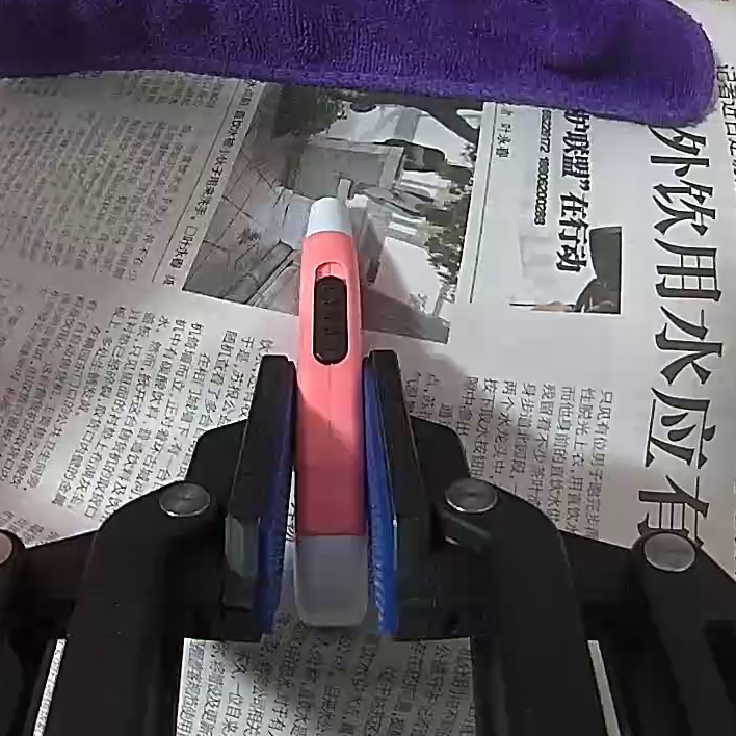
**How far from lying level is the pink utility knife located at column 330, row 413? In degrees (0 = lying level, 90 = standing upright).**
2 degrees.

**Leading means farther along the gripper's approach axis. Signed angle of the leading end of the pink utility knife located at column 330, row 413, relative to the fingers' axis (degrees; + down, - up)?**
-39

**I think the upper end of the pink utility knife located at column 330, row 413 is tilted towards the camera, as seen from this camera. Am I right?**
No.

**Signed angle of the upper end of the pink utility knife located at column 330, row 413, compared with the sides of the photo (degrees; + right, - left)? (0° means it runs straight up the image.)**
0

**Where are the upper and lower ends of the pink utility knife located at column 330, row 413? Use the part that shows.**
column 329, row 198 and column 331, row 626

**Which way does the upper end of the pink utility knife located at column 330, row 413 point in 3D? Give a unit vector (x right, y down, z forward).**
[-0.03, -0.93, 0.38]

